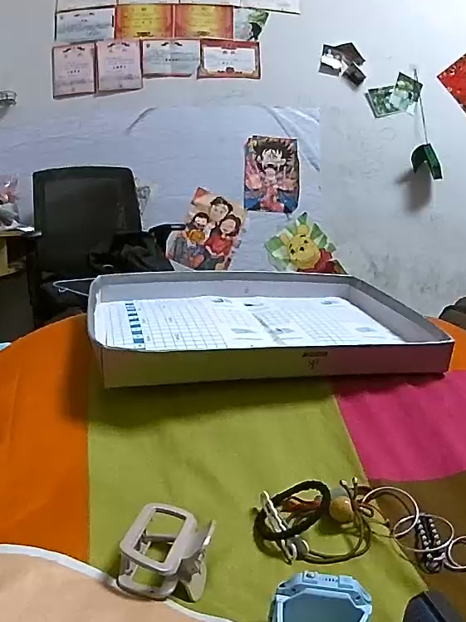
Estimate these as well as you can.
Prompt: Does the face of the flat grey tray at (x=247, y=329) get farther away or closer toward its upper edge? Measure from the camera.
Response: Farther away

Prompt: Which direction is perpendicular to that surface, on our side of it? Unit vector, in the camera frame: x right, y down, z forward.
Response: [0.05, -0.96, -0.27]

